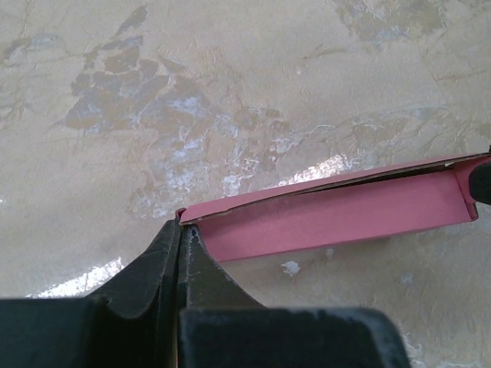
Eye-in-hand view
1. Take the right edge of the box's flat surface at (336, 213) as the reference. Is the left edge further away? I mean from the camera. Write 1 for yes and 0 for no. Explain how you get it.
Normal (right, down, forward): [0.08, -0.06, -0.99]
Result: 0
